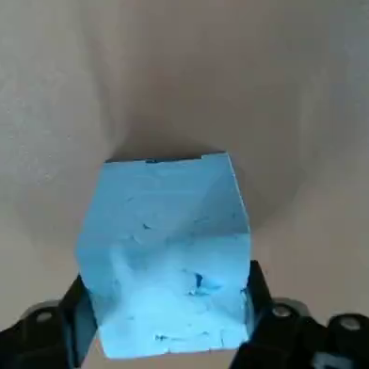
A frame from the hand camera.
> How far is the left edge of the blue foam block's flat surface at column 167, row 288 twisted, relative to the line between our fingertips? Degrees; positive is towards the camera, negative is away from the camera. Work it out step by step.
Normal (right, down, forward): [0.02, 0.48, -0.88]
Line between the fingertips: [1.00, -0.01, -0.03]
Result: 3
